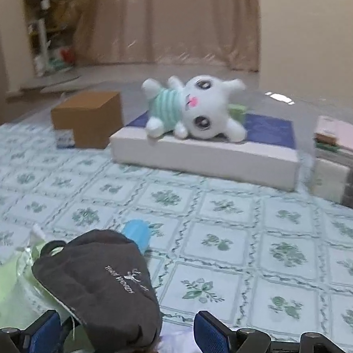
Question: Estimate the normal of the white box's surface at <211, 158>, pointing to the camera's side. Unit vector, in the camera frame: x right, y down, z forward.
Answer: x=-0.30, y=0.32, z=-0.90

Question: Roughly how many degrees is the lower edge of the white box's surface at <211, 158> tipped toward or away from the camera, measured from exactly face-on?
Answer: 15° away from the camera

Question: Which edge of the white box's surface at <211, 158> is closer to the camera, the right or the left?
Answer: the right edge

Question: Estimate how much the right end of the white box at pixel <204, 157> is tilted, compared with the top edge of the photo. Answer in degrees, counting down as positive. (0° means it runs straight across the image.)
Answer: 8

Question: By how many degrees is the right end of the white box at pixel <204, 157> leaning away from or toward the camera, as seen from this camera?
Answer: 11° toward the camera

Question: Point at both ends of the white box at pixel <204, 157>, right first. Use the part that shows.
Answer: <297, 174> and <109, 147>

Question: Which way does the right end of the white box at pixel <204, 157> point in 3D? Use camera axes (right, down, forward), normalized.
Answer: x=0.96, y=0.14, z=-0.26

